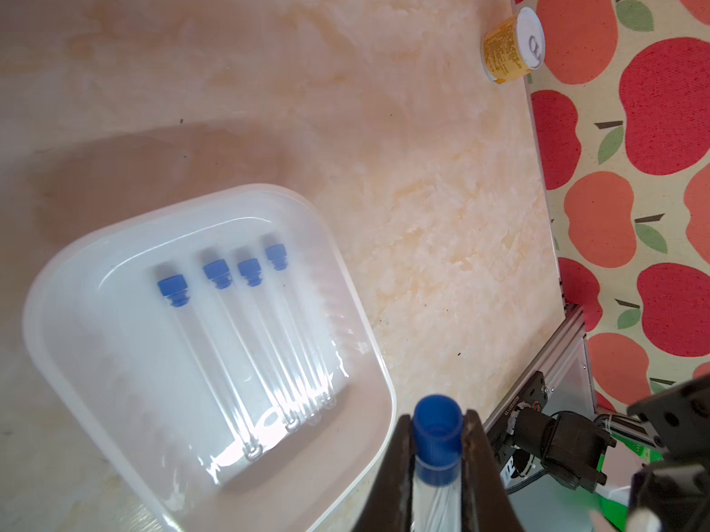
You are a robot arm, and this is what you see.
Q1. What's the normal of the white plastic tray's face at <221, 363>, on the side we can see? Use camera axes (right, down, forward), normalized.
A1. x=0.44, y=0.08, z=-0.89

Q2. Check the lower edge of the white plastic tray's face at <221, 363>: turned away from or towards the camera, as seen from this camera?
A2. away from the camera

